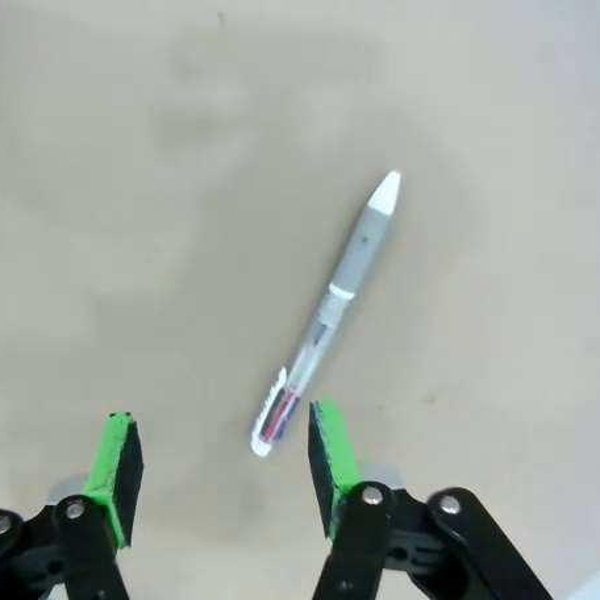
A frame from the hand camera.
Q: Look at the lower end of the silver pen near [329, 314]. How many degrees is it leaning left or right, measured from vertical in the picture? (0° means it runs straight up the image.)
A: Left by 27°.
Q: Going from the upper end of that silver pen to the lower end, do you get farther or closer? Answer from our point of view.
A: Farther.
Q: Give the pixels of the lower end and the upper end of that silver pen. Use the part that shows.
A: [254, 453] and [398, 172]
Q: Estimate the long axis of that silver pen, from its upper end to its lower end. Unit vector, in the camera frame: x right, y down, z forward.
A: x=-0.41, y=0.85, z=0.33
